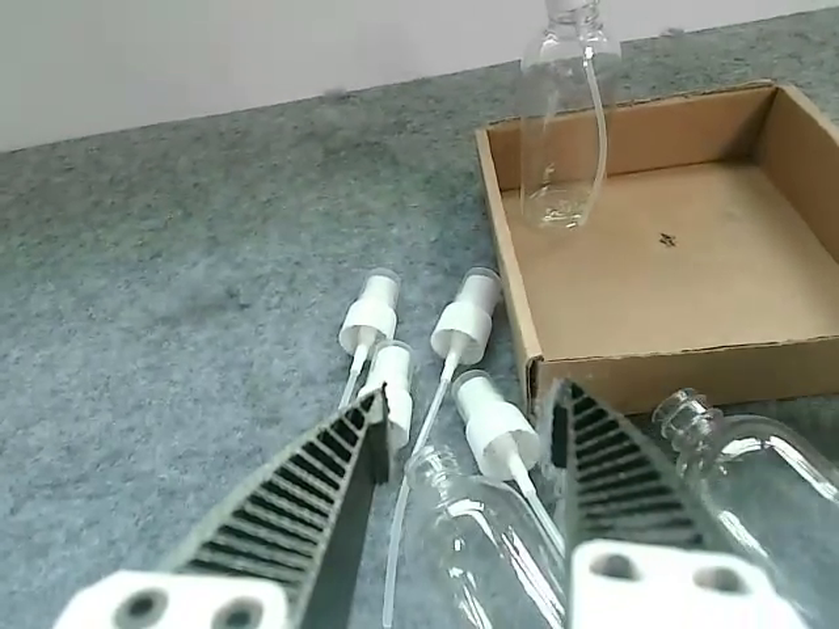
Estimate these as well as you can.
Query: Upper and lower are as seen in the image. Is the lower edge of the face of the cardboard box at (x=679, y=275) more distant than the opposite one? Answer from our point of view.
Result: no
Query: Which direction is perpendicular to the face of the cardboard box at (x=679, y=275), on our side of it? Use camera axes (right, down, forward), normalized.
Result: x=-0.13, y=-0.66, z=-0.74
